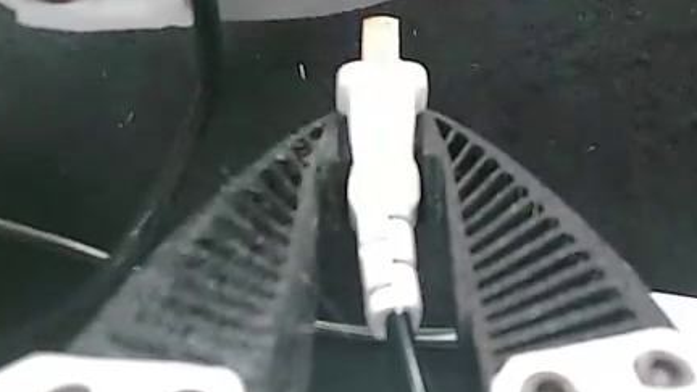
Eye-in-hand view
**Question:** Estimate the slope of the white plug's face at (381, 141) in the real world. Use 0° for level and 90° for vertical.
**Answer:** 10 degrees

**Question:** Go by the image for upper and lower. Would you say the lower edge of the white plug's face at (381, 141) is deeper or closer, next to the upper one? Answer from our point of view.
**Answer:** Closer

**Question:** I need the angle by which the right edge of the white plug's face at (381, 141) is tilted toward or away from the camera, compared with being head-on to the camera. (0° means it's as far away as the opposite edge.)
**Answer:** 5 degrees away

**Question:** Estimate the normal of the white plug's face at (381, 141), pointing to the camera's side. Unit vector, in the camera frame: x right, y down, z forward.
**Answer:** [0.04, -0.35, -0.93]

